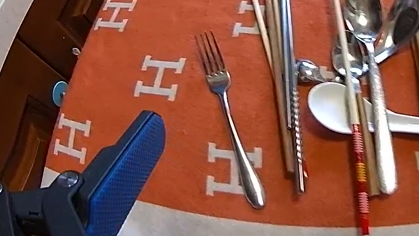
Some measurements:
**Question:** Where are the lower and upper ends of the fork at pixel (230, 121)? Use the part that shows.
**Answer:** (260, 208) and (204, 32)

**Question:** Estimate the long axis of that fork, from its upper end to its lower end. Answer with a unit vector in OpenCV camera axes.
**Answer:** (0.24, 0.90, -0.36)

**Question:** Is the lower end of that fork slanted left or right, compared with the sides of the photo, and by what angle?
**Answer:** 17 degrees right.

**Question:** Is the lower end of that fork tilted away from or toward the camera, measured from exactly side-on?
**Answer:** Toward.

